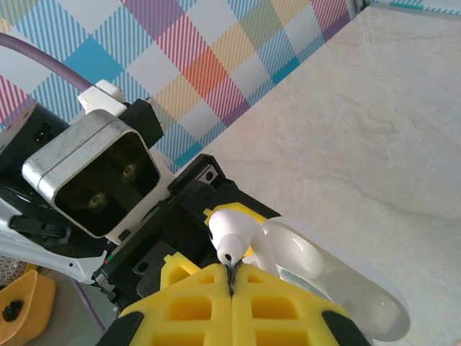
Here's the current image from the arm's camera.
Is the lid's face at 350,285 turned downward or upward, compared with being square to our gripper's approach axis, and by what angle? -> Upward by 9°
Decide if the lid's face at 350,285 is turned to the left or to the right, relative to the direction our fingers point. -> To the left
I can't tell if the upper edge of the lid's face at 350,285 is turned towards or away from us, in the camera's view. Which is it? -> Towards us
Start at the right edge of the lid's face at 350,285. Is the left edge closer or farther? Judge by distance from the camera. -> Farther
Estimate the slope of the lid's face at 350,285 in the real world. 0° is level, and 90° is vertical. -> 46°
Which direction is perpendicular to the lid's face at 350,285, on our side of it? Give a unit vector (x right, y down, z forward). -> (-0.58, 0.24, -0.78)
